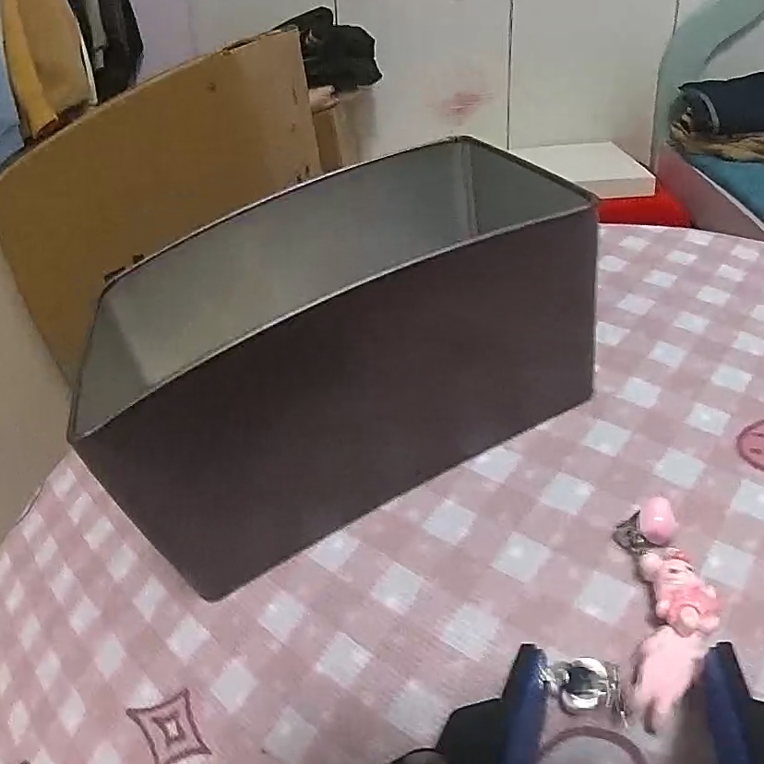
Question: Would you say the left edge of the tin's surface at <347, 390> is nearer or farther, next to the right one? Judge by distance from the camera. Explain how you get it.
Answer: Normal (right, down, forward): (0.34, 0.52, -0.78)
Result: nearer

